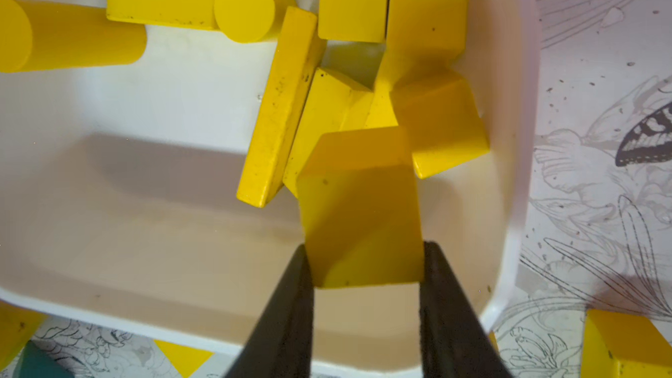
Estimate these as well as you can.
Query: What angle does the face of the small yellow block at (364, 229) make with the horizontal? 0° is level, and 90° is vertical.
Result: 7 degrees.
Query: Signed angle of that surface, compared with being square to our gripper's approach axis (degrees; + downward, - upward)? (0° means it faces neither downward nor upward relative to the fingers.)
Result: -18
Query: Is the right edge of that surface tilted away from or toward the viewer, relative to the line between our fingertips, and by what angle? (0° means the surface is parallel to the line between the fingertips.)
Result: 2 degrees toward.
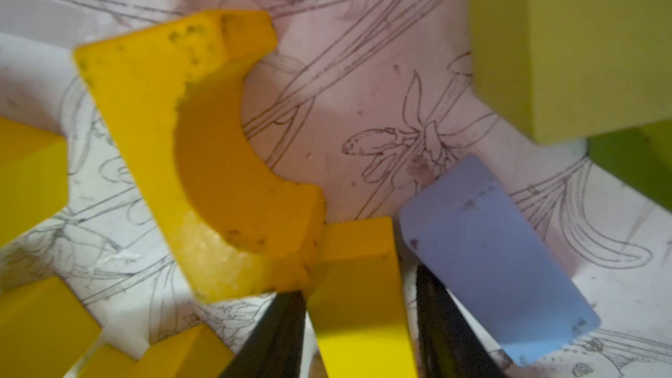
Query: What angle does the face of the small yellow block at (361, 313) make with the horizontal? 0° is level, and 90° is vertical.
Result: 1 degree.
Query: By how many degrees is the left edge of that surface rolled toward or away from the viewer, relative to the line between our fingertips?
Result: 0 degrees.
